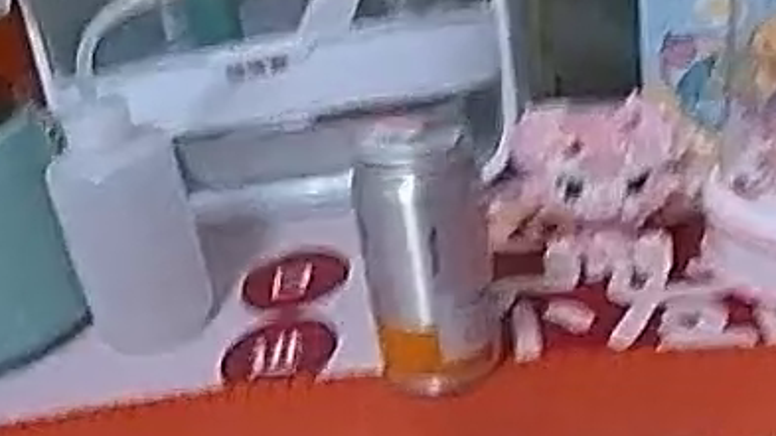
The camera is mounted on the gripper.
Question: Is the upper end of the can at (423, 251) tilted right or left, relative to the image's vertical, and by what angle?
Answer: Left by 7 degrees.

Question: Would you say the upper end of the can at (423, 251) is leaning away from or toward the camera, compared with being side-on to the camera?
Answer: Toward.

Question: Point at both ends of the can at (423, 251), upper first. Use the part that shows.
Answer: (405, 112) and (441, 391)

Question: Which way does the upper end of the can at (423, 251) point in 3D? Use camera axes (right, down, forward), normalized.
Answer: x=-0.14, y=-0.94, z=-0.32

